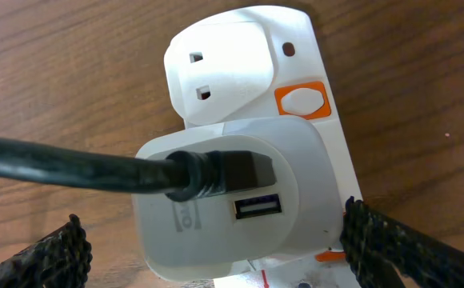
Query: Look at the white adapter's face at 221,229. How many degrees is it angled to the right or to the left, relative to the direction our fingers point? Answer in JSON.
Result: {"direction": "left", "degrees": 20}
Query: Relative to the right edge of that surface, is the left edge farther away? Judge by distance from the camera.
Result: Yep
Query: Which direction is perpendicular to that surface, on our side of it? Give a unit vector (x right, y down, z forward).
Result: [-0.21, -0.05, -0.98]
